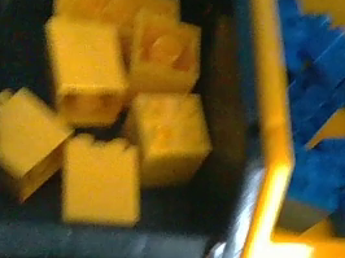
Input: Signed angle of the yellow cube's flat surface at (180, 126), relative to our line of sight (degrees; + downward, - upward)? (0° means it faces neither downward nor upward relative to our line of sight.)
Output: -26
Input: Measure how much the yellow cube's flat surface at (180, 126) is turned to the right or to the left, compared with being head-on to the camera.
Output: To the right by 16 deg
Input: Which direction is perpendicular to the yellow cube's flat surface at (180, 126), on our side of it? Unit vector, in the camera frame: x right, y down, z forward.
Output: x=0.23, y=-0.42, z=-0.87
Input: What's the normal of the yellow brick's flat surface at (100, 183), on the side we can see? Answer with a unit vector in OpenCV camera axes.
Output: x=0.27, y=-0.51, z=-0.82
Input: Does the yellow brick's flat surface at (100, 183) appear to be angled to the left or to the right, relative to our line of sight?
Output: To the right
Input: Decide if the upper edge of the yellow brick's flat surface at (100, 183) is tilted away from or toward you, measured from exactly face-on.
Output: Away from me
